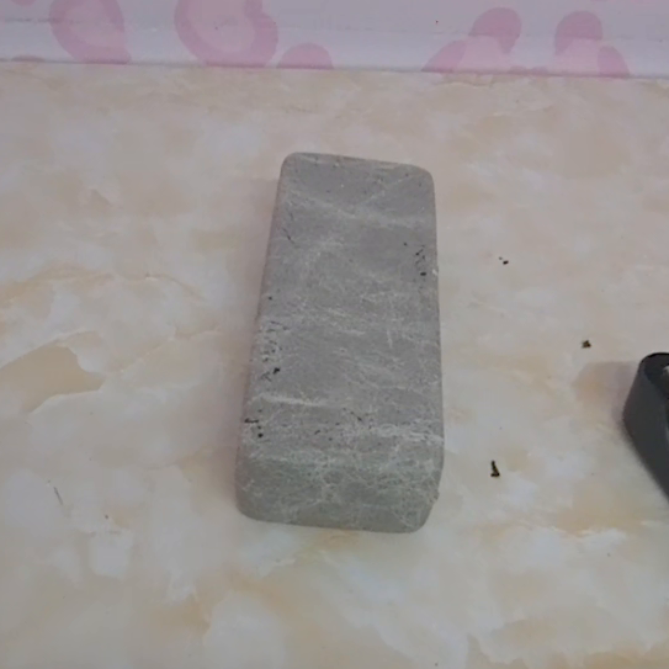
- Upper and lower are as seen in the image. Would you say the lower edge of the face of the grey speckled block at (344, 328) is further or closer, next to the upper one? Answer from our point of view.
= closer
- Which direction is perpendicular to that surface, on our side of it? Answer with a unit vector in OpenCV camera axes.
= x=0.08, y=-0.73, z=-0.68
